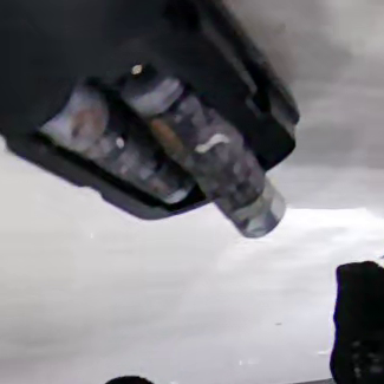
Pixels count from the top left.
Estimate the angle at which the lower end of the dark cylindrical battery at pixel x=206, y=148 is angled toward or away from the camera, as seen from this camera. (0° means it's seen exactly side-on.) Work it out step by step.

Ends: lower x=277, y=223; upper x=133, y=71
Axis, upper to lower (right, down, forward): x=0.47, y=0.42, z=0.78
Result: away from the camera by 51°

